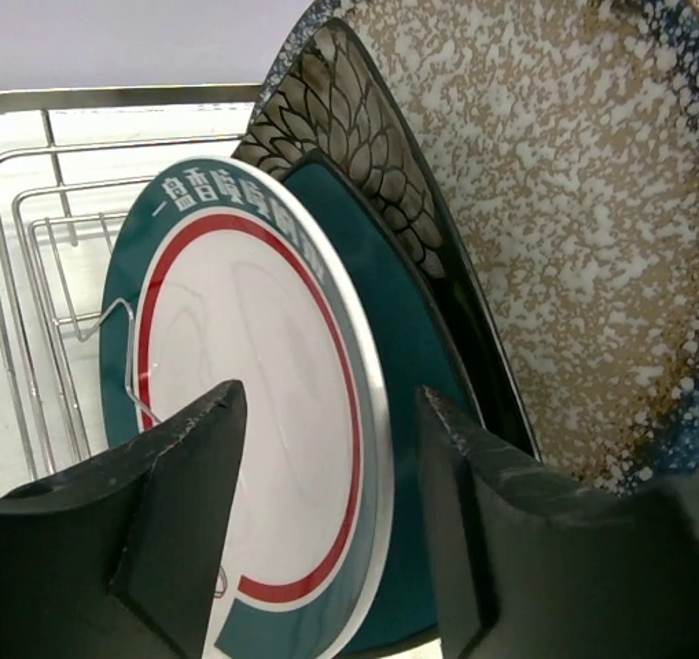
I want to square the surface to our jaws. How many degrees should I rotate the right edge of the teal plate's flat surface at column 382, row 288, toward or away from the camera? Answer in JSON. {"turn": "away", "degrees": 44}
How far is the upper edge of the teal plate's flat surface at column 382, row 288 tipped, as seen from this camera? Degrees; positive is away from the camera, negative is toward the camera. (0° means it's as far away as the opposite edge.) 0
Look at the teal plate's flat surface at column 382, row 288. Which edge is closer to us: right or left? right
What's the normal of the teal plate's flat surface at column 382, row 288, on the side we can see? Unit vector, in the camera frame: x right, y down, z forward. (-0.69, 0.06, -0.72)
